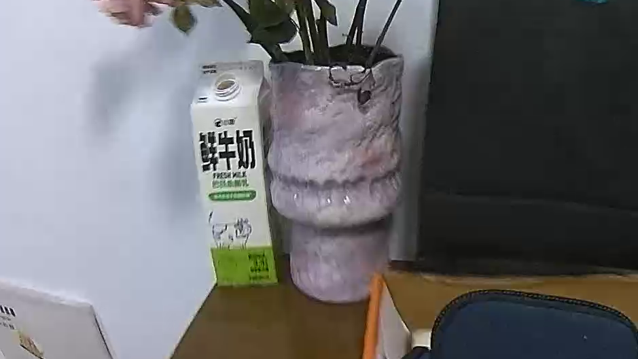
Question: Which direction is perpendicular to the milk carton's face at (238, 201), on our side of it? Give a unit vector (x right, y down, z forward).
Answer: x=-0.08, y=0.38, z=-0.92

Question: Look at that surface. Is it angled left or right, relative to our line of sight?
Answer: Left

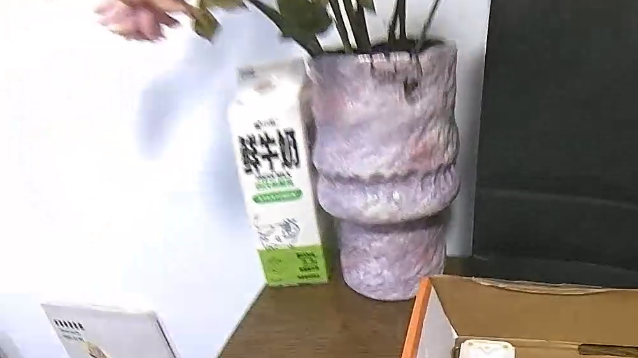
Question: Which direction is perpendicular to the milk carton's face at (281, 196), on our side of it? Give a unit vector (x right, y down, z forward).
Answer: x=-0.20, y=0.39, z=-0.90

